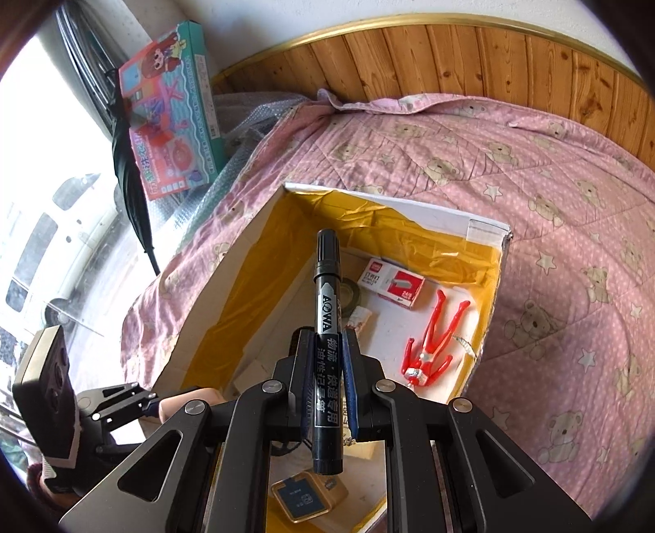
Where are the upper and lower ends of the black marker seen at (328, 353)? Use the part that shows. (329, 229) and (327, 474)
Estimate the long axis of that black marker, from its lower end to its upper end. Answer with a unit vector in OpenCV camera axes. (0.01, -0.76, 0.64)
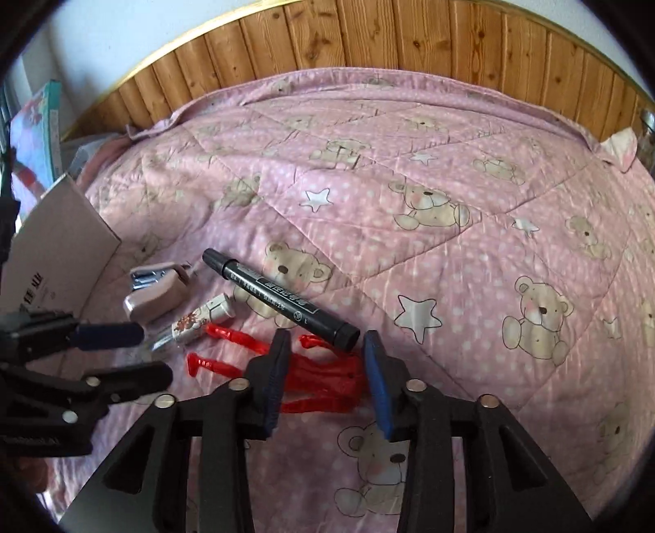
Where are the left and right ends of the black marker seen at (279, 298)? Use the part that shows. (204, 251) and (356, 342)
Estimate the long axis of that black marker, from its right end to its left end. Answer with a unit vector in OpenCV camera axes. (-0.80, -0.34, 0.49)
